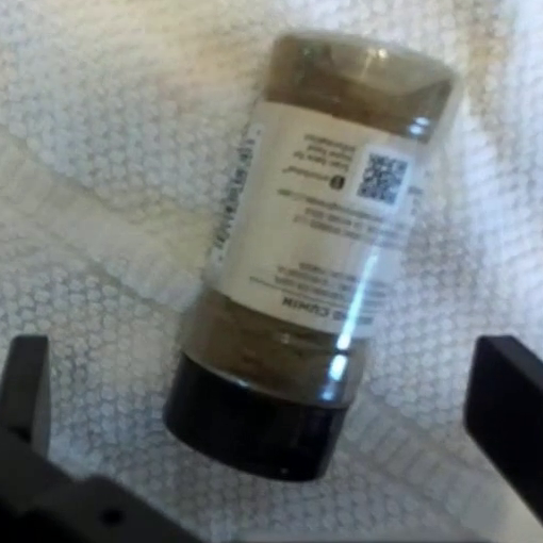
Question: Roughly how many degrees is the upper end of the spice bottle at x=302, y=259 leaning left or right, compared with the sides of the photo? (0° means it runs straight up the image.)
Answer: 17° right.

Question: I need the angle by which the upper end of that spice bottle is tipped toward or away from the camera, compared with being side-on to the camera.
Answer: 7° toward.

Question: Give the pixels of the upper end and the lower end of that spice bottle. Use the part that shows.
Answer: x=369, y=40 and x=238, y=468

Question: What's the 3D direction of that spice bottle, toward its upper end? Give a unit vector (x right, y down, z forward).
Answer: x=0.28, y=-0.95, z=-0.13

